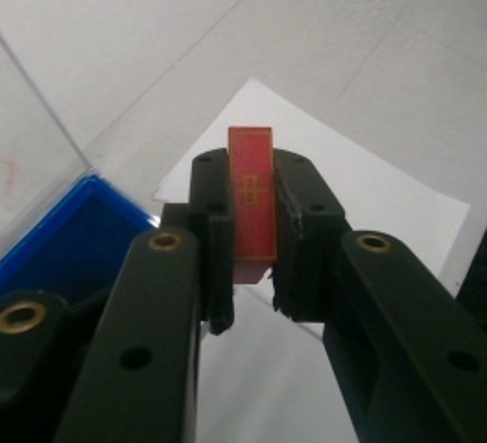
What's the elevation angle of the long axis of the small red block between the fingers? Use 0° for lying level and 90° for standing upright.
7°
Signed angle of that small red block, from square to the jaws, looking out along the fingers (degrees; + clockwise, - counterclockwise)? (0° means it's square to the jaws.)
-4
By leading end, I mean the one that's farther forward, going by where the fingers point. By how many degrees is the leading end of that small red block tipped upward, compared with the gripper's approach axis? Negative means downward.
57
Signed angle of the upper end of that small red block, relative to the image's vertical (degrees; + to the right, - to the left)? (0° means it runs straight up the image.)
-5
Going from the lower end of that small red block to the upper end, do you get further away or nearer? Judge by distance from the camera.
Further away
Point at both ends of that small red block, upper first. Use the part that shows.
(x=245, y=125) and (x=260, y=283)
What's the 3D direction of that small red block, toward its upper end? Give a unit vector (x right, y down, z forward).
(-0.08, -0.96, 0.27)
